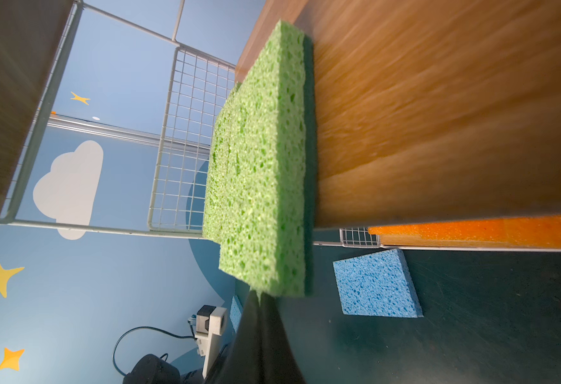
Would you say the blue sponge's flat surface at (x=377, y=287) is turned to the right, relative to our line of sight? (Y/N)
N
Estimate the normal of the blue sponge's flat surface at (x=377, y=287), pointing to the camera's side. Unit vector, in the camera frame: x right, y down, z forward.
[-0.85, -0.10, -0.51]
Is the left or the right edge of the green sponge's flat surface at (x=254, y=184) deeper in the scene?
left
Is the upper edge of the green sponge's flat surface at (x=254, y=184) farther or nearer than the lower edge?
farther
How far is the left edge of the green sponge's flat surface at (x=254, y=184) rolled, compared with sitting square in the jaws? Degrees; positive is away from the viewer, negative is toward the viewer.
66
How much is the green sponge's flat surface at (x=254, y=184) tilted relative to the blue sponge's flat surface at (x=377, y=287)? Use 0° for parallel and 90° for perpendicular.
1 deg
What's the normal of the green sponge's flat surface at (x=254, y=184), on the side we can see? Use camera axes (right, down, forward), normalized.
[-0.86, -0.10, -0.50]
